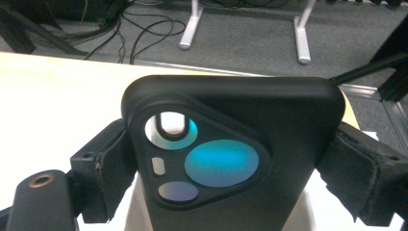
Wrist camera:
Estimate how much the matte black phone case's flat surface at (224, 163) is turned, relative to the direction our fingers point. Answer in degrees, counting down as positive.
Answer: 12
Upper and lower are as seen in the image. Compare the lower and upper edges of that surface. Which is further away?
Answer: The lower edge
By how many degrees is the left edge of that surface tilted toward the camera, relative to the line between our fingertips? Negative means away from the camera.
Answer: 1
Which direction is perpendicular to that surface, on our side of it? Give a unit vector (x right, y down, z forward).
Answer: x=0.03, y=0.50, z=-0.87
